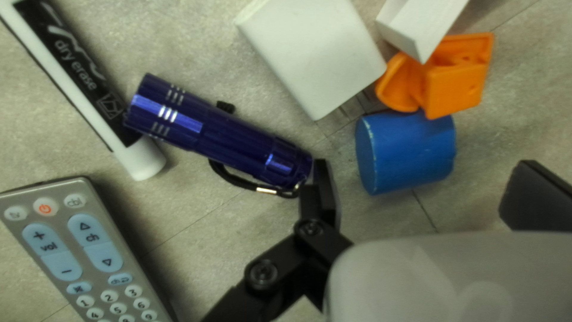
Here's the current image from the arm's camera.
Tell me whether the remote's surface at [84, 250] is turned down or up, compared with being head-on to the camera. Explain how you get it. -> Normal (right, down, forward): [0.13, 0.49, -0.86]
Result: down
